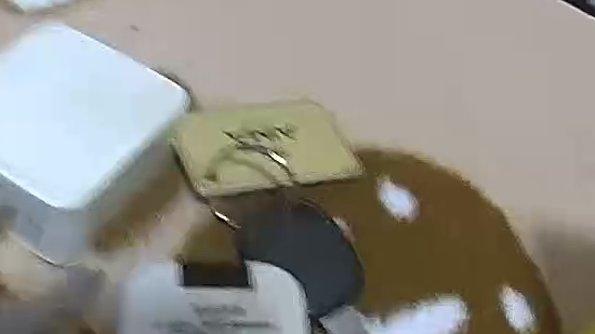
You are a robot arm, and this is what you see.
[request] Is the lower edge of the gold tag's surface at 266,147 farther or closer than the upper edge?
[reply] closer
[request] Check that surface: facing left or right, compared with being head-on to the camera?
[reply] right
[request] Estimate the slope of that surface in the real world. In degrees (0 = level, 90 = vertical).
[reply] 2 deg
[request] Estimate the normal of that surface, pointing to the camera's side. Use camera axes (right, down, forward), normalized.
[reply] [0.29, -0.67, -0.69]
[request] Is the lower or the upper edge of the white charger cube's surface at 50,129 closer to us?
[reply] the lower edge
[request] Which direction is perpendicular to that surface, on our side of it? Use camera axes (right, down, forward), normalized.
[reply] [0.32, -0.63, -0.71]
